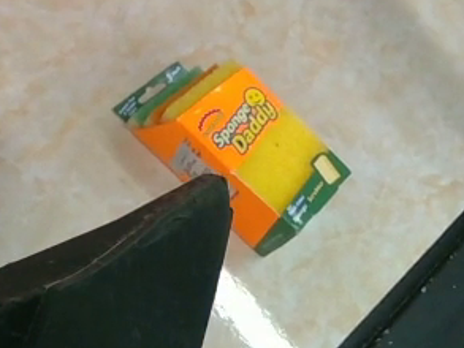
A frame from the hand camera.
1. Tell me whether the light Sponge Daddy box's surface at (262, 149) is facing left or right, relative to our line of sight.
right
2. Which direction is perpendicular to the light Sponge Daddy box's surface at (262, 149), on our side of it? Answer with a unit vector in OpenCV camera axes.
[0.32, -0.35, -0.88]
